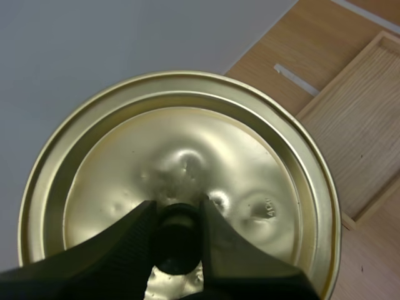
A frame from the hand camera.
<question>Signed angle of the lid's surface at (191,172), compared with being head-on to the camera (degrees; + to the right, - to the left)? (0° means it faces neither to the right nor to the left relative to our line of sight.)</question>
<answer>-3</answer>
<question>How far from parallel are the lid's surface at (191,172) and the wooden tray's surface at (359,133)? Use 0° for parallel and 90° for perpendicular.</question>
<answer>23°.</answer>
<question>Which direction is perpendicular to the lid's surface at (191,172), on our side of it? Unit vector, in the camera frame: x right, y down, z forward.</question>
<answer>(-0.01, 0.06, -1.00)</answer>
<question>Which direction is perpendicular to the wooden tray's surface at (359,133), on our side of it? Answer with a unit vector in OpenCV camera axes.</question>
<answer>(-0.23, -0.26, -0.94)</answer>
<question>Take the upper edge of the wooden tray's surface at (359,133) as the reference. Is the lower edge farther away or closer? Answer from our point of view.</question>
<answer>Closer.</answer>
